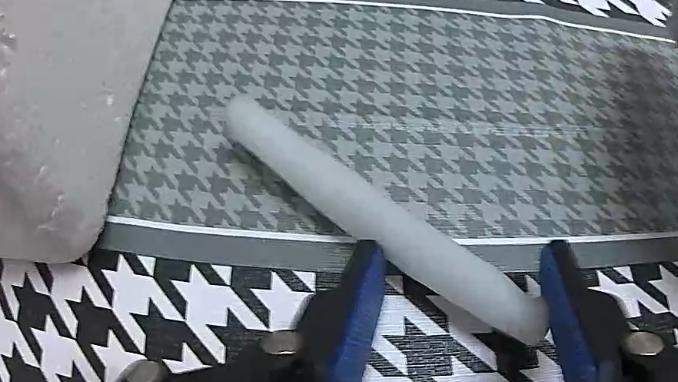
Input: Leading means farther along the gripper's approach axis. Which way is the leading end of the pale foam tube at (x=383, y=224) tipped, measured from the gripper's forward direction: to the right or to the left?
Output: to the left
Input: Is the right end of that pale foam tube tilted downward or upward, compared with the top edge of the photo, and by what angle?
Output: downward by 35°
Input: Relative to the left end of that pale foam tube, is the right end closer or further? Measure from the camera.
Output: closer
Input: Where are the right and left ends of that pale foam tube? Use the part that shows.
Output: (x=547, y=331) and (x=227, y=106)
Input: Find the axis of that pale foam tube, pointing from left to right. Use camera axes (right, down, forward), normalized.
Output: x=0.77, y=0.56, z=-0.30
